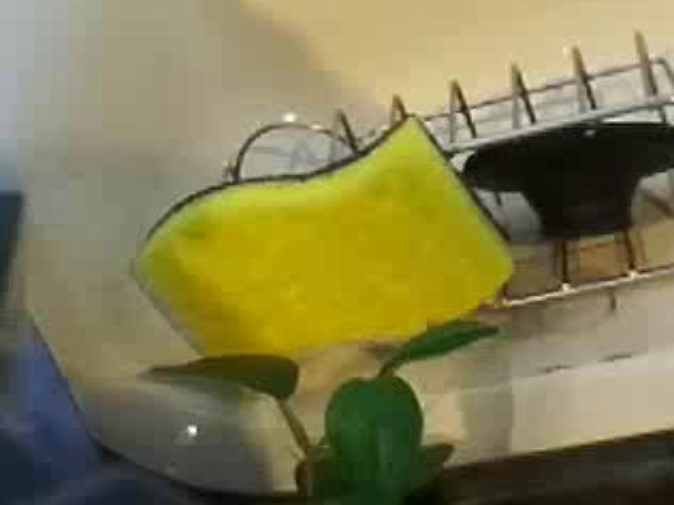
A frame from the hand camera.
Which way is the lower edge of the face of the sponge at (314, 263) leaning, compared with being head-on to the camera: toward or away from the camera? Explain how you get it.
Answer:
Normal (right, down, forward): x=0.03, y=0.45, z=-0.89
Result: away from the camera
